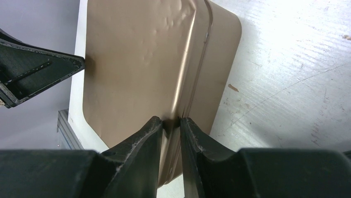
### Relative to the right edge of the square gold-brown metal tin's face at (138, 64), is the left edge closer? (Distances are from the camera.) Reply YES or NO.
NO

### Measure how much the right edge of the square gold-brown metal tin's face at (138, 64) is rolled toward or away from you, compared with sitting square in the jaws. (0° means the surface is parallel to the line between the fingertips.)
43° toward me

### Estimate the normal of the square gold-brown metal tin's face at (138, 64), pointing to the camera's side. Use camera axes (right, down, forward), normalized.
(-0.67, 0.09, -0.74)

